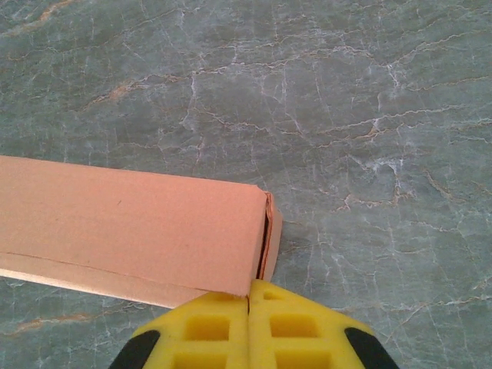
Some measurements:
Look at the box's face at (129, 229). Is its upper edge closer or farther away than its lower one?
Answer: farther away
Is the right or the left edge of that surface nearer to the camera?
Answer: the right edge
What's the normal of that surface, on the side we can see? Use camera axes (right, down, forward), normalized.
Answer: x=-0.12, y=-0.45, z=-0.89
